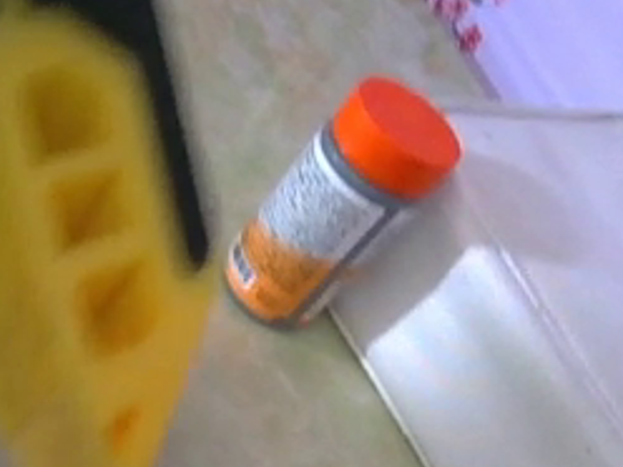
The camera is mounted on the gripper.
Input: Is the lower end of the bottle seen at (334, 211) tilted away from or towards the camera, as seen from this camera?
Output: Away
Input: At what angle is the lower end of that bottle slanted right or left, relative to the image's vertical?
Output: 40° left
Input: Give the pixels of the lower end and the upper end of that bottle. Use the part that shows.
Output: (249, 314) and (426, 100)
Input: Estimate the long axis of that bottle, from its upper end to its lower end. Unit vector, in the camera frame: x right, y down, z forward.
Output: x=-0.55, y=0.68, z=0.49
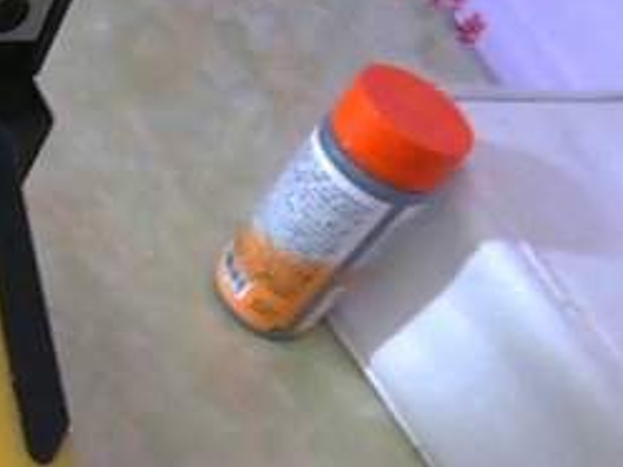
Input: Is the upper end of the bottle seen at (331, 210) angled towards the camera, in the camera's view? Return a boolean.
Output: True
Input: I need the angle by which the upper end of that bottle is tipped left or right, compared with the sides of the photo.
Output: 38° right
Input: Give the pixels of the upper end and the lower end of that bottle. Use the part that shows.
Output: (431, 83) and (242, 324)
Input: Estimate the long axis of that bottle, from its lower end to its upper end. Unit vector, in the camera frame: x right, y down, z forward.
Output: x=0.53, y=-0.71, z=-0.47
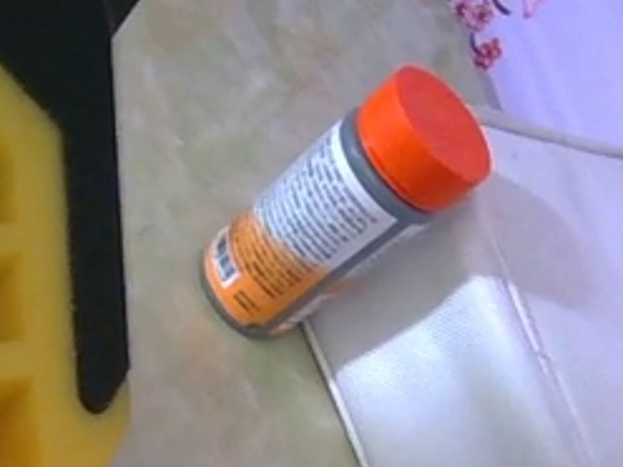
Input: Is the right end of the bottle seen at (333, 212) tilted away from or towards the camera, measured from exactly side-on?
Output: Towards
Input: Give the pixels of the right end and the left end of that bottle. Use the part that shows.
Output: (465, 103) and (215, 307)
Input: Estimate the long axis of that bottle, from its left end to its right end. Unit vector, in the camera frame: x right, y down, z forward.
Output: x=0.70, y=-0.56, z=-0.45
